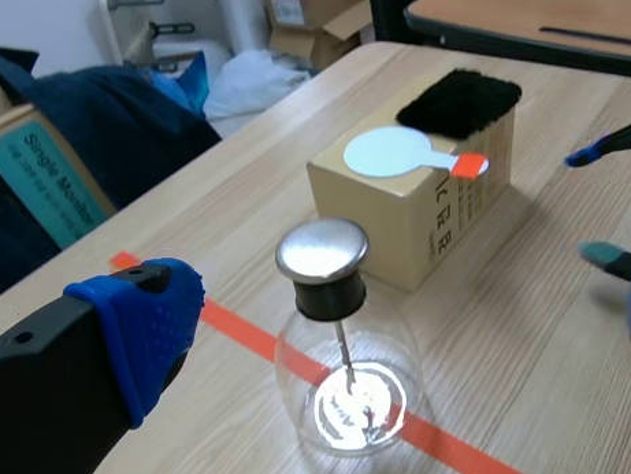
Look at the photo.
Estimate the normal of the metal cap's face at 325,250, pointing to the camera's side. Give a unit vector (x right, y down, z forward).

x=-0.19, y=-0.74, z=-0.64

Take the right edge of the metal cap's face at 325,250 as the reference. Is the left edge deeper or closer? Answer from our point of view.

deeper

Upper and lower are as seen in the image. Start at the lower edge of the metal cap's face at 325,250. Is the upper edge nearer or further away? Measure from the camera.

further away

